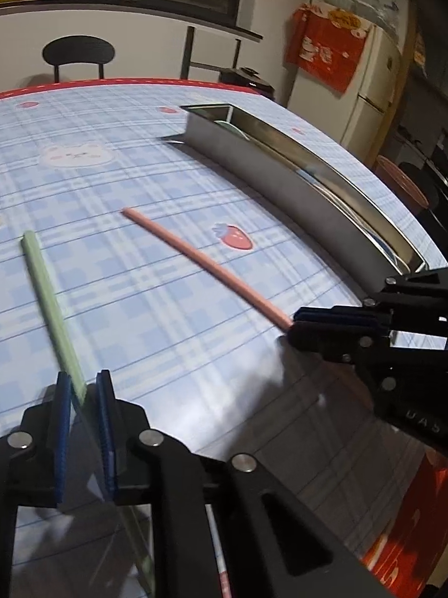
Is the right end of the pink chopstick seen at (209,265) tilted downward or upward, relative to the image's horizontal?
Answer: Down.
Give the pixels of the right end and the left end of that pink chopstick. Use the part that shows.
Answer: (289,329) and (122,208)
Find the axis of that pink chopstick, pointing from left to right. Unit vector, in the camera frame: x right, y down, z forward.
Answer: (0.80, 0.60, -0.03)
